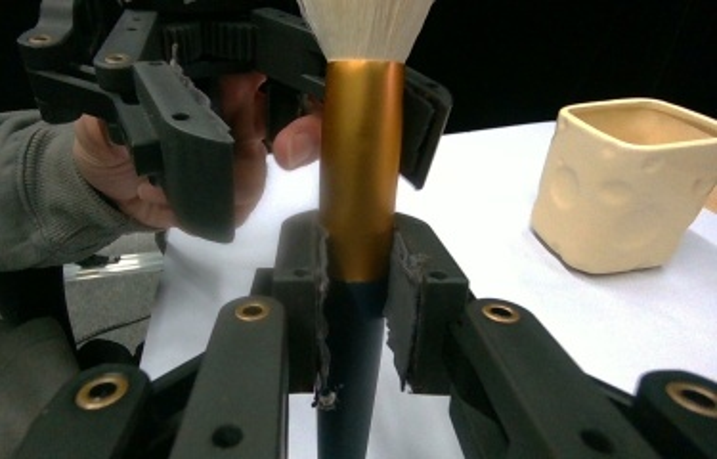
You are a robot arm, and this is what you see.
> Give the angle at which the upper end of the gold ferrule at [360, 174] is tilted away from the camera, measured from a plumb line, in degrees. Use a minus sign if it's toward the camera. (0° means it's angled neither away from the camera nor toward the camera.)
22
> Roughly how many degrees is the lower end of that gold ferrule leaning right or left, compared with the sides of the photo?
1 degree left
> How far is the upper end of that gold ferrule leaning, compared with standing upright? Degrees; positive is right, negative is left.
5
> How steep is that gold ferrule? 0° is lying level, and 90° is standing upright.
68 degrees
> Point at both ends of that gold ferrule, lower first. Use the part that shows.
[358, 280] and [363, 60]
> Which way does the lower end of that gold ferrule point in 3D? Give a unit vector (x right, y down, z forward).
(-0.02, 0.97, 0.25)
